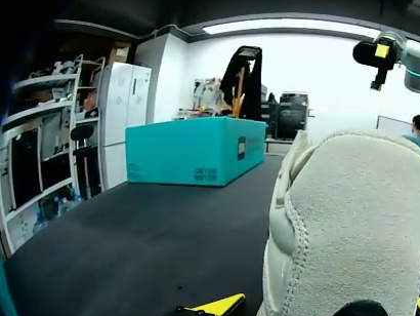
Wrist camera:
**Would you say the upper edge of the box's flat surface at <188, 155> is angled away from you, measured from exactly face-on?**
no

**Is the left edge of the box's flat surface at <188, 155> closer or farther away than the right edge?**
farther away

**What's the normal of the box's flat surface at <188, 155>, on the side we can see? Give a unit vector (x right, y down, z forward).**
(-0.45, 0.14, -0.88)

